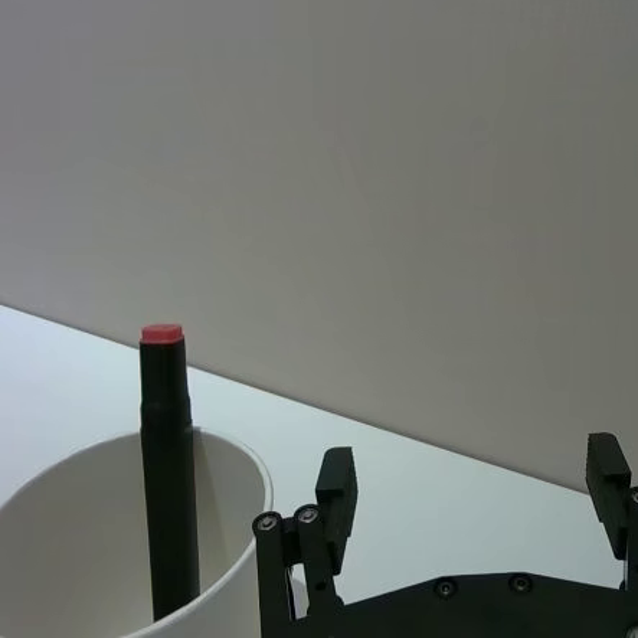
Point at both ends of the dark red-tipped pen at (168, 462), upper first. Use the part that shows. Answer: (160, 324) and (178, 614)
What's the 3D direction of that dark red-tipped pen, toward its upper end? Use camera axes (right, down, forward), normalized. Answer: x=-0.02, y=-0.98, z=-0.20
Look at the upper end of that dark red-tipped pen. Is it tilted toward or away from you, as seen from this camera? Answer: Toward me
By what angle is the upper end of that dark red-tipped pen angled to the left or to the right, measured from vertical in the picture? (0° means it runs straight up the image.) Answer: To the left by 4°
